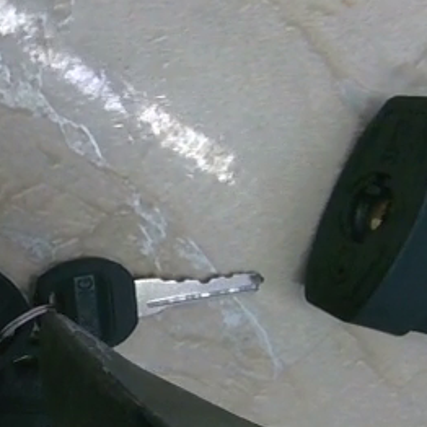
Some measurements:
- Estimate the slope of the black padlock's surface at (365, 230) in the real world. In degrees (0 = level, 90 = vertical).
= 86°.
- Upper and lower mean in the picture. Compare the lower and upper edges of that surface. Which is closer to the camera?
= The lower edge.
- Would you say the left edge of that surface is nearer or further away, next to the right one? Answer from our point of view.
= Further away.
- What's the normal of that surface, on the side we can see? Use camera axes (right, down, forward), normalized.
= [-0.84, -0.25, -0.49]
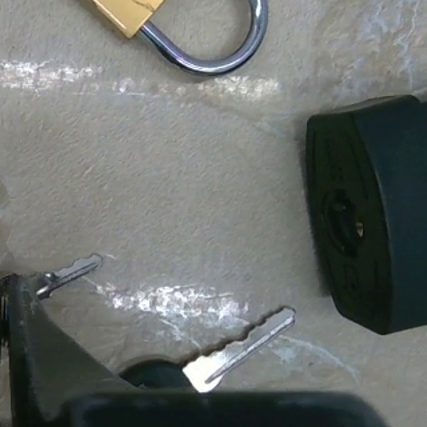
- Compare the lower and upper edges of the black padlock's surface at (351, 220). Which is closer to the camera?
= The upper edge.
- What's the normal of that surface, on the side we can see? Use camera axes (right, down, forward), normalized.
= [-0.90, 0.24, -0.37]
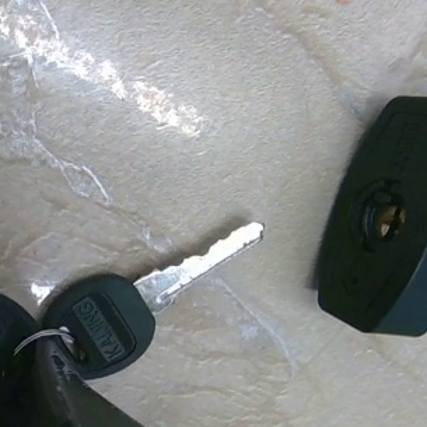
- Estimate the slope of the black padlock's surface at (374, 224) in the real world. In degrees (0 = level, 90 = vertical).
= 86°.
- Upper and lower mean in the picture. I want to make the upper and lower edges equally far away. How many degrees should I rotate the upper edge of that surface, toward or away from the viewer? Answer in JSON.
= {"turn": "toward", "degrees": 9}
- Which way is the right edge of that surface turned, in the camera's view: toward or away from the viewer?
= Toward.
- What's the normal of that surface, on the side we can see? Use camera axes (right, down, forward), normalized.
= [-0.84, -0.12, -0.54]
